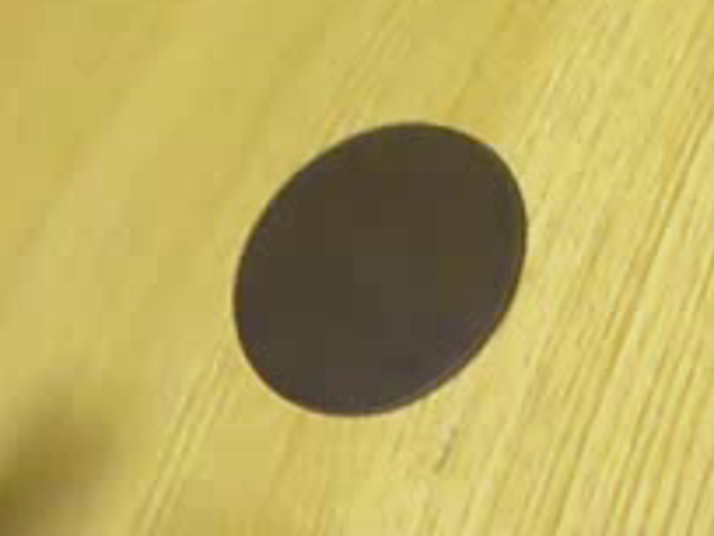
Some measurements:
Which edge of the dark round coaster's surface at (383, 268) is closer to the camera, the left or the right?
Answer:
Right
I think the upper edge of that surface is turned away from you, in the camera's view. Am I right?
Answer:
Yep
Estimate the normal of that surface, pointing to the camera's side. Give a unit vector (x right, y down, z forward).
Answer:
(-0.54, -0.43, -0.72)
